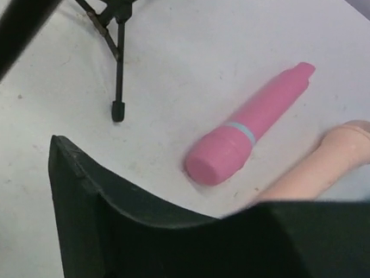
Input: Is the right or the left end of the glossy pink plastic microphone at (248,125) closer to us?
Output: The left end
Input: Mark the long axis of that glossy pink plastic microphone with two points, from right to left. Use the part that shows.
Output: (310,64) and (193,180)
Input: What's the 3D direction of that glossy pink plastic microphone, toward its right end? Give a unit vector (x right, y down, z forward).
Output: (0.53, -0.52, 0.68)
